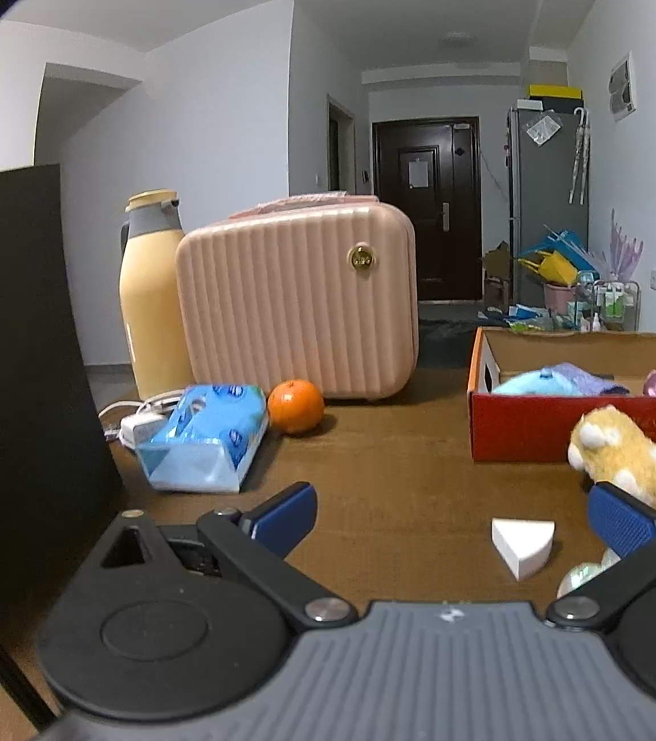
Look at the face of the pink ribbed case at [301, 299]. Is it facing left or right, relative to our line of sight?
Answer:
Left.
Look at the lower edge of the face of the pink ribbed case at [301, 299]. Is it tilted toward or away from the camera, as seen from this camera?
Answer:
Away from the camera.
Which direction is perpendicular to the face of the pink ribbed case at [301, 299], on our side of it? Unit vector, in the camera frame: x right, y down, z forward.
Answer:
[-0.27, 0.34, -0.90]
